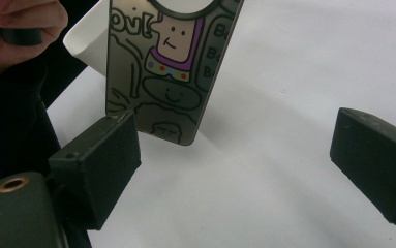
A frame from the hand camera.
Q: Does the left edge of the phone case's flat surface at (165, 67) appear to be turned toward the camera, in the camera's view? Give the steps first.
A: Normal (right, down, forward): [-0.19, 0.55, -0.82]
Result: no
